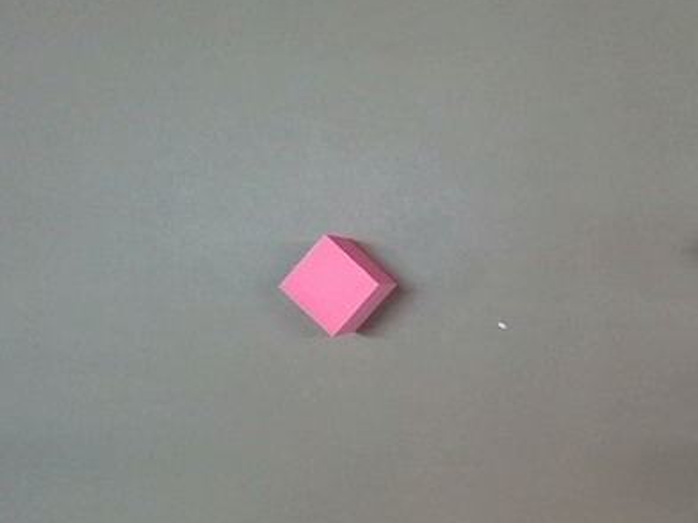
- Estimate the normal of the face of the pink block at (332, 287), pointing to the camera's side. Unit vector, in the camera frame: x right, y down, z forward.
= [-0.28, -0.04, -0.96]
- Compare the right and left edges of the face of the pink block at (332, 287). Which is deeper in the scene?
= Left
